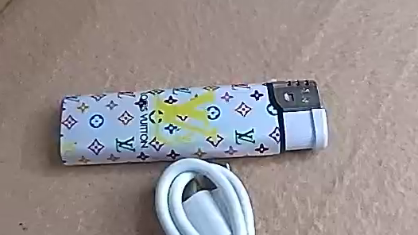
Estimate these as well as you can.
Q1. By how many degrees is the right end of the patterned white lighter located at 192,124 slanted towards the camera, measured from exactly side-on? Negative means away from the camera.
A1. 2

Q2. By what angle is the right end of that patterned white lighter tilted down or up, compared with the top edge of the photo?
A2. Up by 5°.

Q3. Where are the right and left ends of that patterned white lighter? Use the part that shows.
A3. 327,113 and 58,135

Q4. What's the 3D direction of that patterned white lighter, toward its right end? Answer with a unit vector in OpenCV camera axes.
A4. (1.00, -0.08, 0.00)

